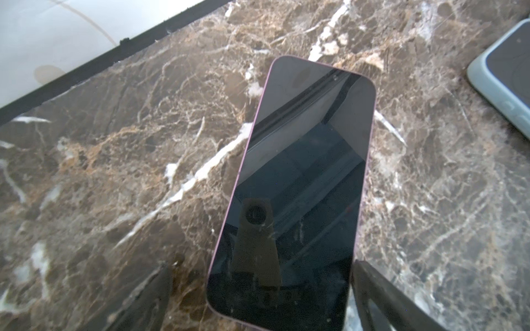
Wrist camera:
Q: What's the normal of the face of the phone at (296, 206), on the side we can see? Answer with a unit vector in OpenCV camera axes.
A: x=0.04, y=-0.21, z=-0.98
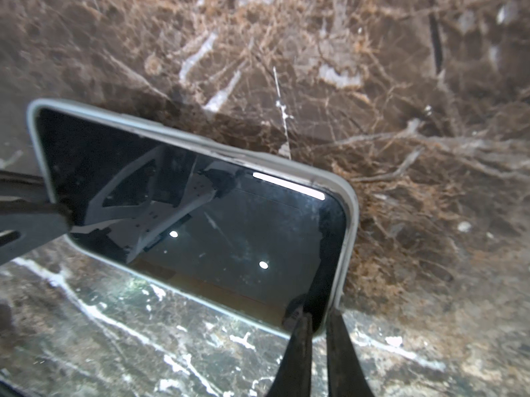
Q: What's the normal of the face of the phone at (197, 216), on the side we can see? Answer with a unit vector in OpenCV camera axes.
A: x=-0.42, y=0.30, z=-0.86
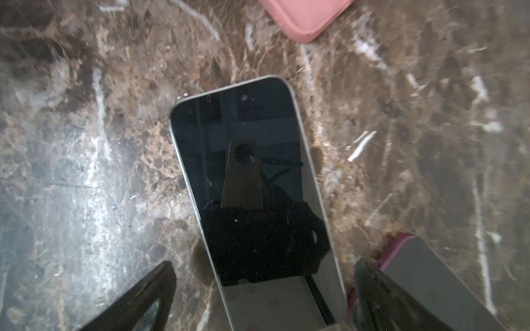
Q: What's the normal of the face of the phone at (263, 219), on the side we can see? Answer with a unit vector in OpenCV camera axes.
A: x=0.13, y=0.04, z=-0.99
